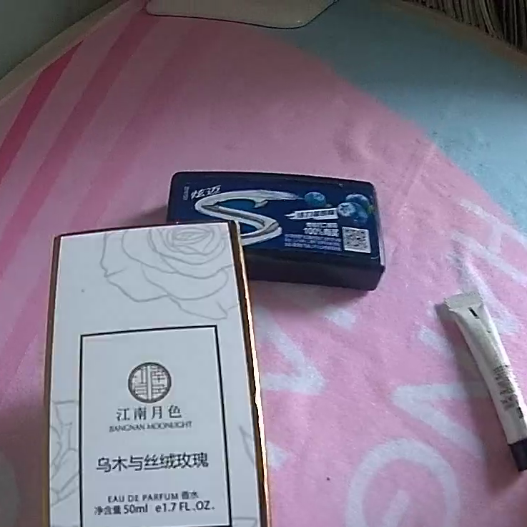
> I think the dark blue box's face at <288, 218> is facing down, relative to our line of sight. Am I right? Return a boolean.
False
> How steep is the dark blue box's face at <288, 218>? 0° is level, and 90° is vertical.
3°
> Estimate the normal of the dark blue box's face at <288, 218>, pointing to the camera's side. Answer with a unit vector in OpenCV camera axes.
[-0.03, -0.53, -0.85]
